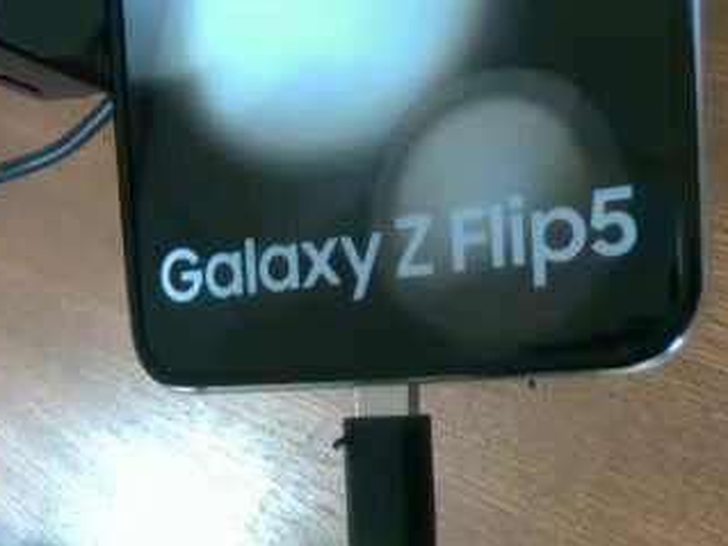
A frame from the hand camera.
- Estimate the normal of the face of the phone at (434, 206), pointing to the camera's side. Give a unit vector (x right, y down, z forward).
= x=-0.44, y=-0.06, z=-0.90
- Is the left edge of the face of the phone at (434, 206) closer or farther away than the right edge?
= Farther away
